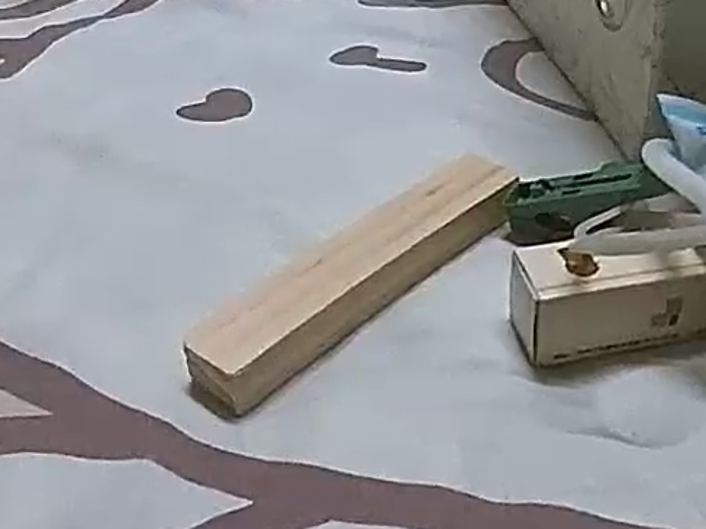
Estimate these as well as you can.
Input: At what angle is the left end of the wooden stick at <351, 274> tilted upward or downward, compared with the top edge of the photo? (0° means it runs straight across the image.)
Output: Down by 35 deg
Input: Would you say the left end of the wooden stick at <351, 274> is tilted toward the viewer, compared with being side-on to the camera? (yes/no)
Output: Yes
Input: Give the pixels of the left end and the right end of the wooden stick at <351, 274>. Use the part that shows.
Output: <198, 389> and <510, 167>
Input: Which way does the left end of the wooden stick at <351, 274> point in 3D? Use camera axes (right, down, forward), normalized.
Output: (-0.68, 0.47, -0.56)
